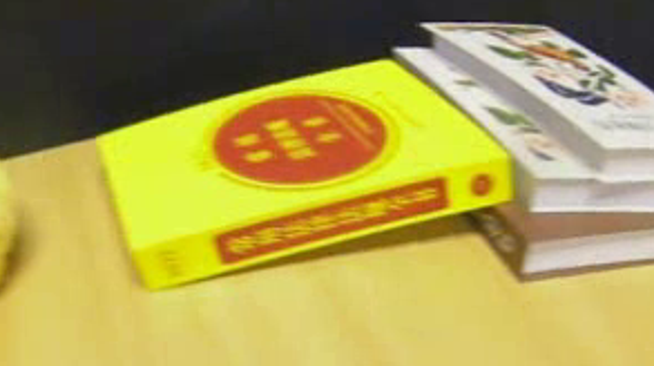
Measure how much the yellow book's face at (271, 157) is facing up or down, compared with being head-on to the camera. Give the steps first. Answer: Normal (right, down, forward): x=-0.14, y=-0.80, z=-0.59
Result: 56° up
